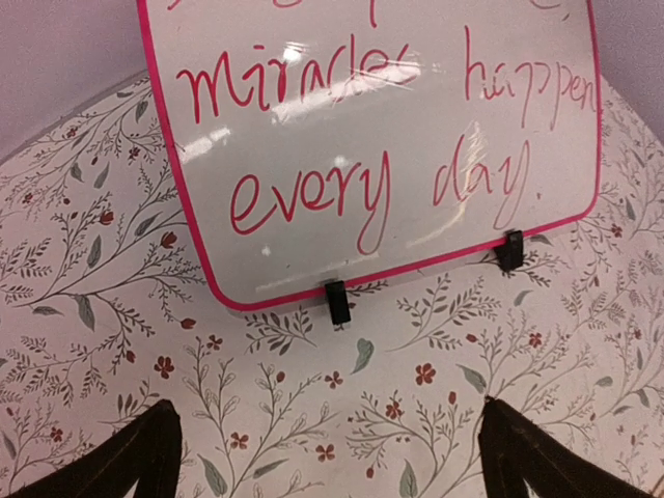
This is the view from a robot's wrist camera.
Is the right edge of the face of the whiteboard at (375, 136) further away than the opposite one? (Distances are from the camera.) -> yes
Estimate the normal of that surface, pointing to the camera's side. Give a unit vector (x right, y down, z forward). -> (0.20, 0.38, -0.90)
